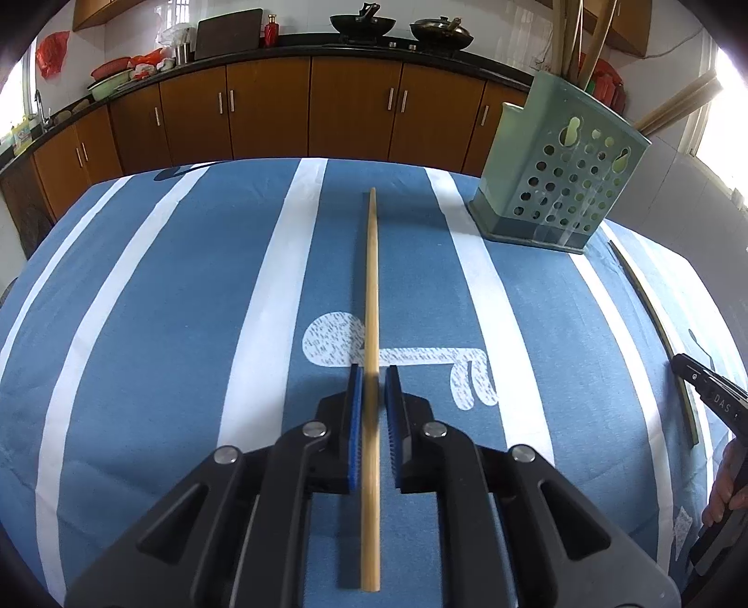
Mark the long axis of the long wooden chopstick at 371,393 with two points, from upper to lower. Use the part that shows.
372,188 and 370,592

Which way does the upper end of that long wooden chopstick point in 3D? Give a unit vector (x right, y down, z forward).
[0.00, -0.76, 0.65]

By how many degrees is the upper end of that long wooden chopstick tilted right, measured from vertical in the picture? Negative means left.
0

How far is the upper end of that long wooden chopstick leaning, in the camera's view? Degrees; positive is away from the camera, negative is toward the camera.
40

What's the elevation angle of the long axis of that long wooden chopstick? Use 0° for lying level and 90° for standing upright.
1°

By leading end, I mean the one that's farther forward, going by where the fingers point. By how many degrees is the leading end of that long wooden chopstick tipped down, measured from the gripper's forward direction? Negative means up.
-35

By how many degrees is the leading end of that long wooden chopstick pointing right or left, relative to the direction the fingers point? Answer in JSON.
{"direction": "none", "degrees": 0}

